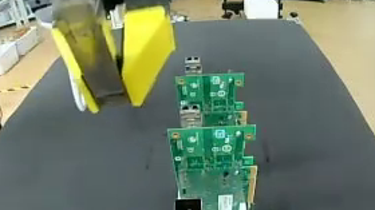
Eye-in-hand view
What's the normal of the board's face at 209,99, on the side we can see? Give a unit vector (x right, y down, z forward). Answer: [-0.06, 0.58, -0.82]
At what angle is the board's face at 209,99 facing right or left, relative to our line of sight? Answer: 0°
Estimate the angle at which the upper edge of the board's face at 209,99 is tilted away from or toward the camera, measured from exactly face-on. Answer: 34° toward the camera
